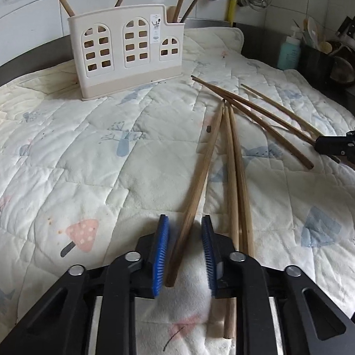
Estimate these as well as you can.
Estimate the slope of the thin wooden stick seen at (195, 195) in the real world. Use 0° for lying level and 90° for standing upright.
1°
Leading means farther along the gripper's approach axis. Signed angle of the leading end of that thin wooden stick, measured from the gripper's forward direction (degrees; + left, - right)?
-19
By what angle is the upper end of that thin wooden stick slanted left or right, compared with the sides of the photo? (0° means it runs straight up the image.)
17° right
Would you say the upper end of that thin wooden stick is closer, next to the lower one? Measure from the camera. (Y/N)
N
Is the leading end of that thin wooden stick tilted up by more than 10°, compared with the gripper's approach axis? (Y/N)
Y
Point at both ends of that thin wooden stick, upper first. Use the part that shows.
(222, 103) and (166, 286)
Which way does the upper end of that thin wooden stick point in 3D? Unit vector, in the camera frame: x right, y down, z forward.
[0.30, -0.72, 0.63]
